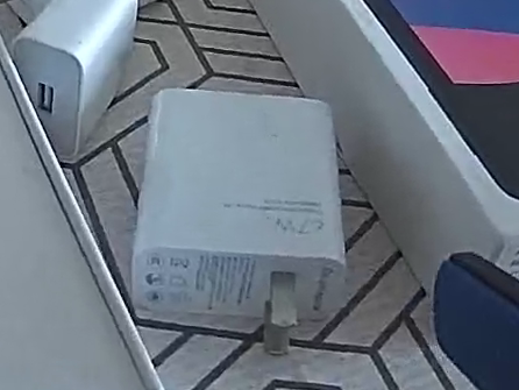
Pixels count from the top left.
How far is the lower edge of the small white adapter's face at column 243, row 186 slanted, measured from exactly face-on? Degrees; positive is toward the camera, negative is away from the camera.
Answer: 43
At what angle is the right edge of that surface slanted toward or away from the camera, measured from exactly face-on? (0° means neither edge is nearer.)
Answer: Away by 7°
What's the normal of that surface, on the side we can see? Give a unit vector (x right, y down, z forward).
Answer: [0.11, -0.67, -0.74]
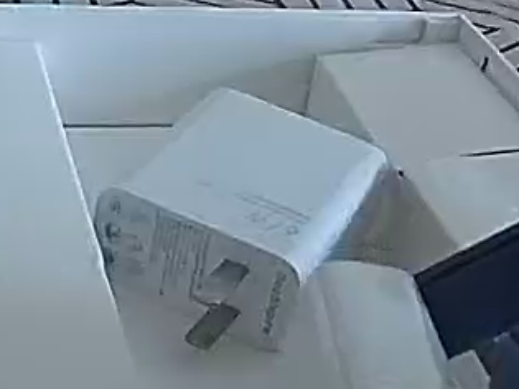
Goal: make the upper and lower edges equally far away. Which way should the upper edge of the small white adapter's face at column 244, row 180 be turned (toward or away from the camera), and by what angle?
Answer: Turn it toward the camera by 56°
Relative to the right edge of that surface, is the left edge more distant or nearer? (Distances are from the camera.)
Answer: Nearer
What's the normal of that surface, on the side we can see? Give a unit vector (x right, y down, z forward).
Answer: [0.17, -0.81, -0.57]
